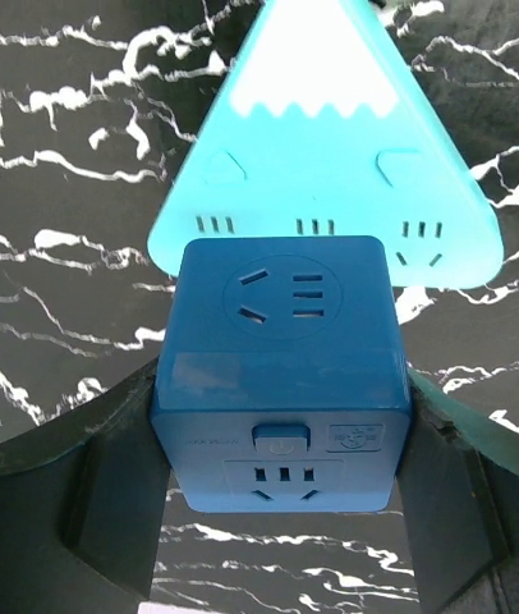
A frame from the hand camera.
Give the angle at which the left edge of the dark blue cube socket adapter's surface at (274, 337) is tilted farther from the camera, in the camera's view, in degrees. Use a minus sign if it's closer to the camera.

4

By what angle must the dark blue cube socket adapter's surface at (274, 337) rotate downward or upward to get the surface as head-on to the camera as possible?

turn it 35° downward

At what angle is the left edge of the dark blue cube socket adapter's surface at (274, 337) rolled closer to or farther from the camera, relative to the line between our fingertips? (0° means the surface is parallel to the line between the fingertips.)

2° farther from the camera

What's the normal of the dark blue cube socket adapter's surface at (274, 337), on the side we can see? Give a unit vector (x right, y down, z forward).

x=-0.08, y=-0.62, z=-0.78

